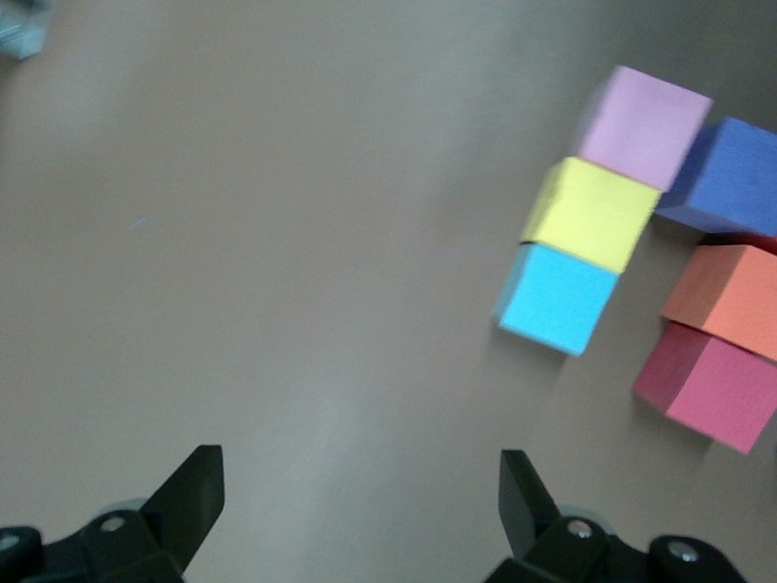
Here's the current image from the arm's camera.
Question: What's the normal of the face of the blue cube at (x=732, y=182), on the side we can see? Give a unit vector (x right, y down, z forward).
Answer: x=-0.11, y=0.09, z=-0.99

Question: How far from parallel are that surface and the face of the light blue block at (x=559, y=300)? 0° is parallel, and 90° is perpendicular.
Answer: 1°

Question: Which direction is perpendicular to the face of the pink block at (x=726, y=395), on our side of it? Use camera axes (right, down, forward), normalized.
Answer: x=-0.13, y=0.10, z=-0.99

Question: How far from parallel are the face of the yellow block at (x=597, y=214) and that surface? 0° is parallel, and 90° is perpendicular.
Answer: 1°

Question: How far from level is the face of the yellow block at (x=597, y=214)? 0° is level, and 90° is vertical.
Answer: 1°

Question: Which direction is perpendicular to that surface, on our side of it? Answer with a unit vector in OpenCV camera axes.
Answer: x=-0.13, y=0.09, z=-0.99

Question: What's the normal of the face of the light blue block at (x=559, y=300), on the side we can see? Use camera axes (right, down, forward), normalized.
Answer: x=-0.13, y=0.09, z=-0.99

